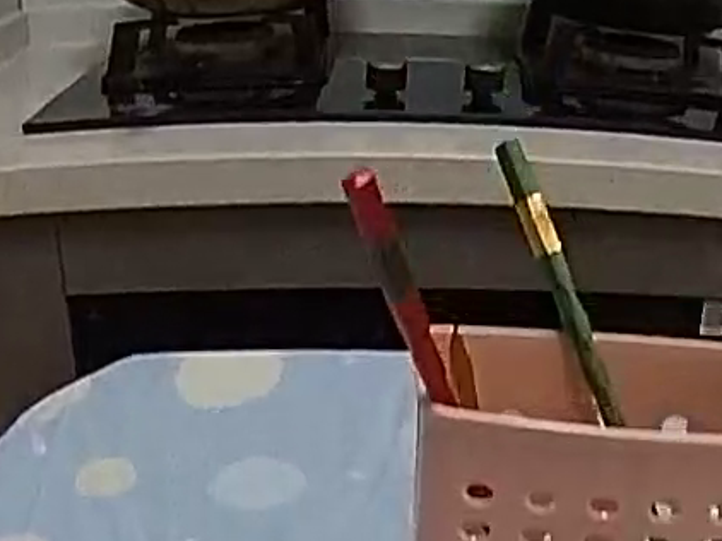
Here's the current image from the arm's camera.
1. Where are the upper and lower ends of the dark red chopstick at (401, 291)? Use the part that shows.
(356, 170) and (447, 411)
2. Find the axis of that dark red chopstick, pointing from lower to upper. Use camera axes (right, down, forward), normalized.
[-0.32, -0.78, -0.53]
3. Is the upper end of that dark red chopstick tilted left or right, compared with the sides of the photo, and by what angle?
21 deg left
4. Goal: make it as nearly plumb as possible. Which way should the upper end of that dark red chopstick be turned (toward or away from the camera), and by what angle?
turn it 13 deg away from the camera
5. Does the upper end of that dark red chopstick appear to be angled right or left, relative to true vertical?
left
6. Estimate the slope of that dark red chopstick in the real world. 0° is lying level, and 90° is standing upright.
67 deg
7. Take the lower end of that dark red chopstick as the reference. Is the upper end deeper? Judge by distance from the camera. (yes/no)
no
